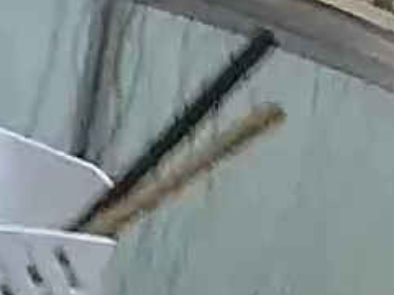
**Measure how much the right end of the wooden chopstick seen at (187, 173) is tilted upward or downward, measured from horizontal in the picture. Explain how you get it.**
Ends: right (282, 108); left (91, 238)
Result: upward by 34 deg

